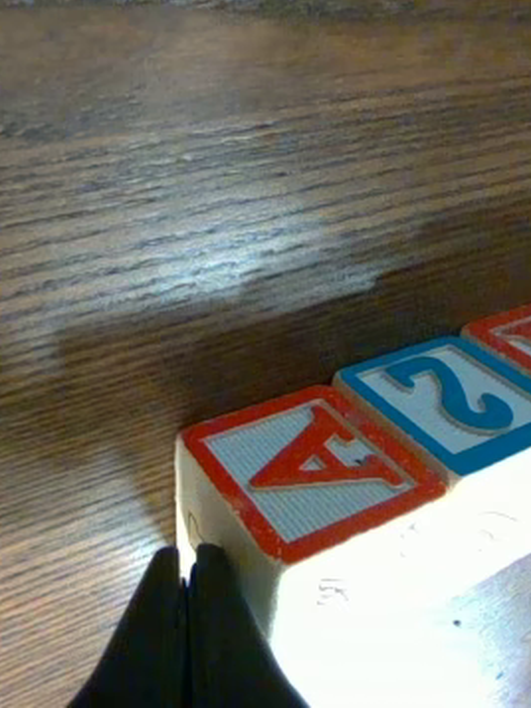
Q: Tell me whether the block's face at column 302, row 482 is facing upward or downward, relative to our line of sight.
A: Upward.
